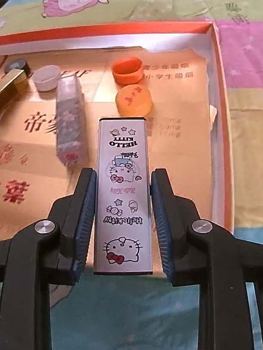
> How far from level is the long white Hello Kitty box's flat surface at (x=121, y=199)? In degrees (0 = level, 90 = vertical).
8 degrees.
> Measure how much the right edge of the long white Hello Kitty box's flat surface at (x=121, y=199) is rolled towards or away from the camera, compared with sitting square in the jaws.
Towards by 3 degrees.
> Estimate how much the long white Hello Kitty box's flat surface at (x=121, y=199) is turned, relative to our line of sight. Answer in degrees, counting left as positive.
4
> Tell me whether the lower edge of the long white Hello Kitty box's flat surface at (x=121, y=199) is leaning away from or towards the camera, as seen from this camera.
Towards.
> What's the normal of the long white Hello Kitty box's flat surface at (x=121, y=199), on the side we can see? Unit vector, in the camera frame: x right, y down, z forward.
(-0.03, -0.36, -0.93)
